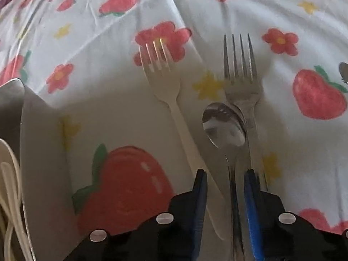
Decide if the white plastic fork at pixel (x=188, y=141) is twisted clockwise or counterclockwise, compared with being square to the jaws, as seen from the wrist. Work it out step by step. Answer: Ends: upper (x=150, y=42); lower (x=232, y=237)
Axis, lower to upper (right, down, forward): (-0.33, -0.85, 0.41)
Fingers: (0.21, -0.30, 0.93)
Result: CCW
